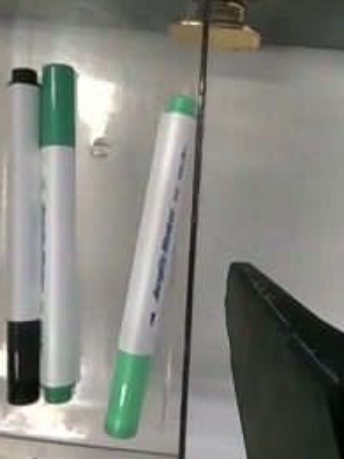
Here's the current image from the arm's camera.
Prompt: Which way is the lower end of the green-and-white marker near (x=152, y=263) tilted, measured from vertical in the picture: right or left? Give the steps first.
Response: Ends: lower (x=119, y=438); upper (x=184, y=96)
Result: left

